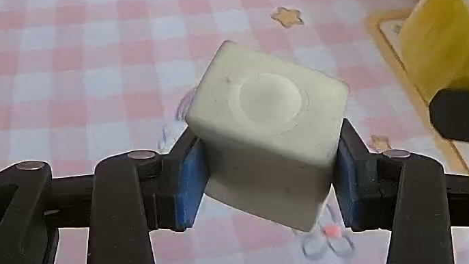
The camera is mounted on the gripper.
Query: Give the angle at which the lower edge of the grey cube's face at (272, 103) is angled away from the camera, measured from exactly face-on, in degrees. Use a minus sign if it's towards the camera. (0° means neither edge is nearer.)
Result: -30
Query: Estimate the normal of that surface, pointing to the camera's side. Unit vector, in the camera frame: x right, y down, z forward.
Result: x=0.03, y=-0.45, z=-0.89
